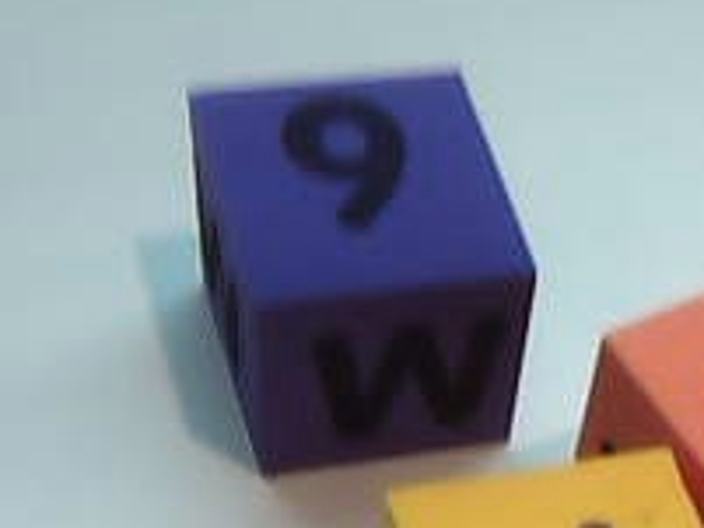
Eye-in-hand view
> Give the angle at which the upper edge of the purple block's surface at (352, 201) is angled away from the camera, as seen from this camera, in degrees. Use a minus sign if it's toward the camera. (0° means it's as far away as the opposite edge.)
45
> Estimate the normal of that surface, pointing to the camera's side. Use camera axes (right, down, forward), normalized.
(0.03, -0.69, -0.73)
